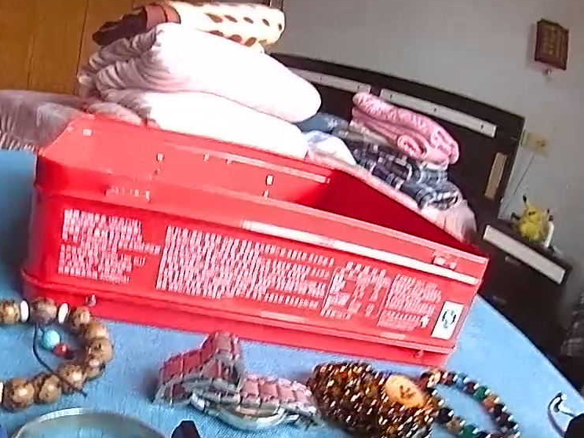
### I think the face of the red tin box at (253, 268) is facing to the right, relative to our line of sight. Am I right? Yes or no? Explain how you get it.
Normal (right, down, forward): [0.31, 0.28, -0.91]
Result: Yes

